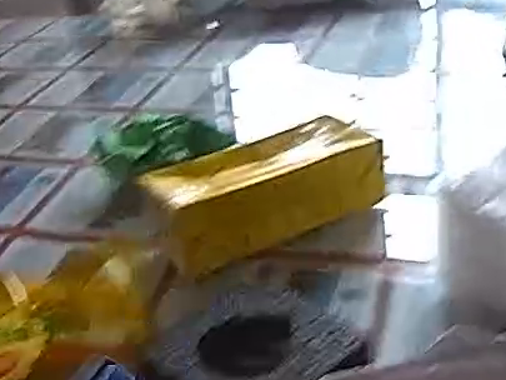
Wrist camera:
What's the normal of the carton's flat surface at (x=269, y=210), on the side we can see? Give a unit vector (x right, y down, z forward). [0.49, 0.31, -0.82]
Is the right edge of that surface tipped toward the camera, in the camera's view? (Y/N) N
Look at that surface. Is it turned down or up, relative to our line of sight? Down
